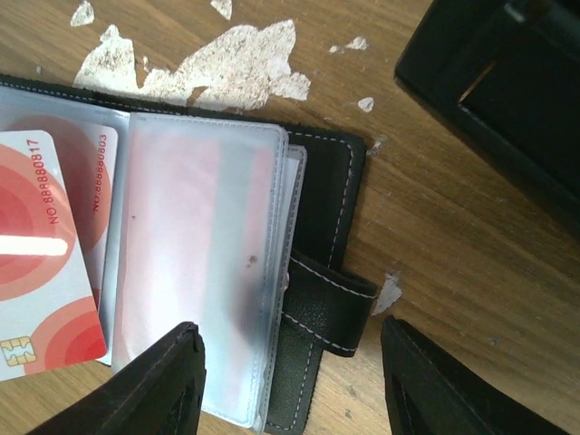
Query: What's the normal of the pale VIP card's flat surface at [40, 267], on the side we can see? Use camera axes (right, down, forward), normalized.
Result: (0.28, 0.27, -0.92)
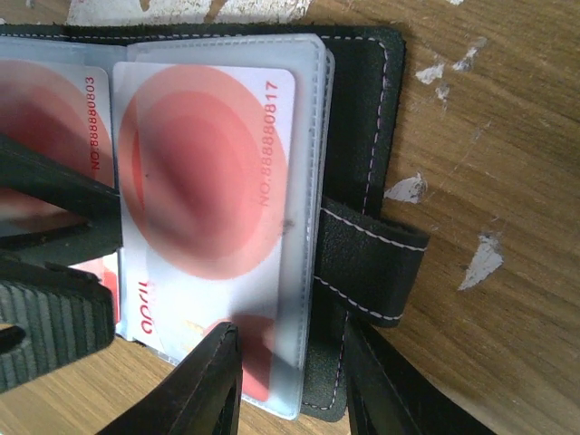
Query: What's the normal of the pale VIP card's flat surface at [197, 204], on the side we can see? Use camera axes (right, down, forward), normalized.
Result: (-0.46, 0.23, -0.86)
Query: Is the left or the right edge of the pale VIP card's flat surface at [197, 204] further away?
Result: left
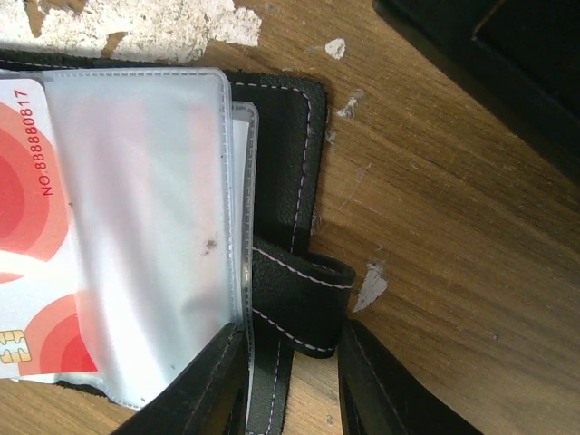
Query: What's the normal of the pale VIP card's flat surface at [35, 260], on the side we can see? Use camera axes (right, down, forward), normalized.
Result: (-0.07, 0.29, -0.95)
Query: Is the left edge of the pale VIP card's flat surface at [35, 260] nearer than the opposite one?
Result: no
